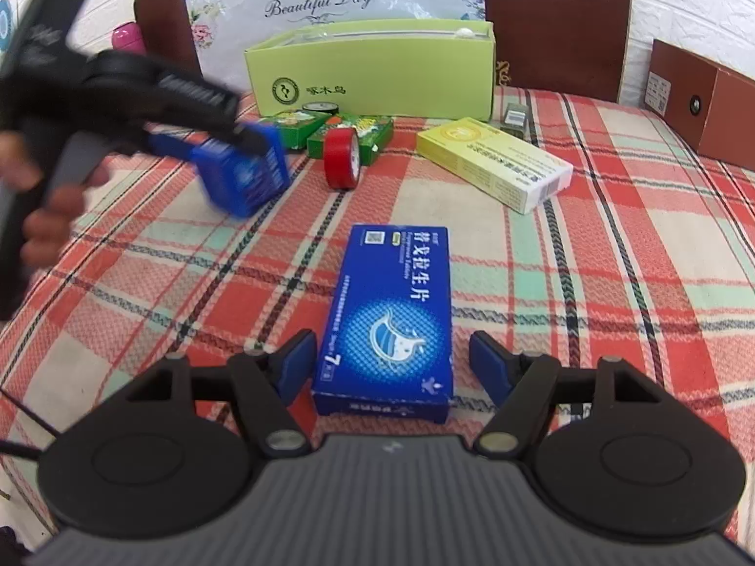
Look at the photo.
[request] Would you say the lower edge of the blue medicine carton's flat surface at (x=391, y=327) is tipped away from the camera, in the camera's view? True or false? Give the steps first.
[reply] Normal (right, down, forward): [-0.06, -0.68, -0.73]
Result: False
